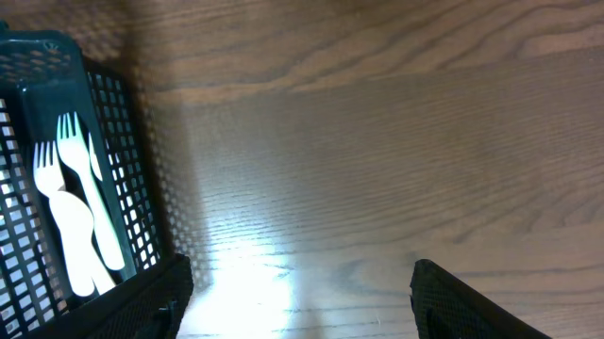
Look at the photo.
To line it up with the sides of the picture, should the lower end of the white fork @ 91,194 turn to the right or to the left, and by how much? turn it to the left by 21°
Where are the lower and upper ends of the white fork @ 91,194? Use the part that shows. 119,269 and 61,114
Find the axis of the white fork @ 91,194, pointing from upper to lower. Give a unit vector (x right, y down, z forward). x=0.23, y=0.95, z=0.19
